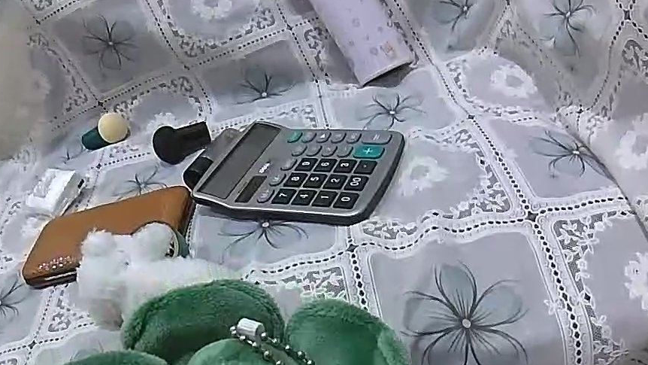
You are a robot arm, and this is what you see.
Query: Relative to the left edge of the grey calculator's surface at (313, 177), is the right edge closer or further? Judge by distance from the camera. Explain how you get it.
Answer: Normal (right, down, forward): (-0.22, -0.80, -0.55)
Result: Closer.
